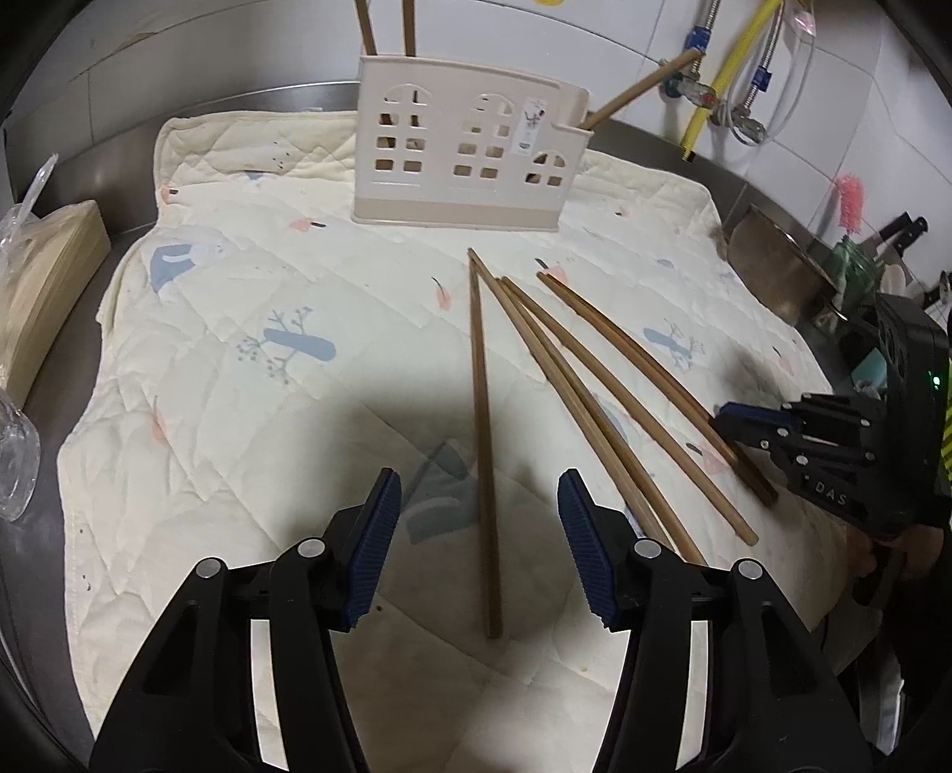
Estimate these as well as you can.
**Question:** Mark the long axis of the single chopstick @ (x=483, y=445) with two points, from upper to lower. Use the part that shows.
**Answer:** (x=472, y=248) and (x=494, y=639)

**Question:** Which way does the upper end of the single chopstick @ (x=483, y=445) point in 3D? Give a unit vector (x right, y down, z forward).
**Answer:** [-0.04, -0.79, 0.61]

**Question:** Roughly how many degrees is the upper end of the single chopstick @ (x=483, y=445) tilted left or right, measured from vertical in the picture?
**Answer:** Left by 3°.

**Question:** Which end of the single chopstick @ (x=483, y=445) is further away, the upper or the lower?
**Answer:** Upper.

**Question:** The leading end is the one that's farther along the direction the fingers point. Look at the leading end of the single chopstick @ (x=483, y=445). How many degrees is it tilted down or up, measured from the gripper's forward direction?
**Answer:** Up by 37°.

